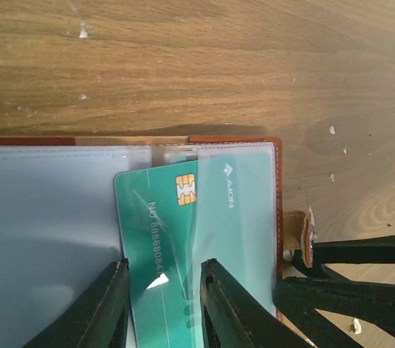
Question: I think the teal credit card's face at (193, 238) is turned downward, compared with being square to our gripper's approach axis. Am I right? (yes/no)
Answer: No

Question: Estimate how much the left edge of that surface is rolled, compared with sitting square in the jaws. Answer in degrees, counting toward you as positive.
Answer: 34

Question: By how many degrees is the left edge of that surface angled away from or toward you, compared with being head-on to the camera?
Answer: Toward me by 41°

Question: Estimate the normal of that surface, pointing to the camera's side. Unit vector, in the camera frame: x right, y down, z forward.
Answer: (0.65, 0.02, -0.76)

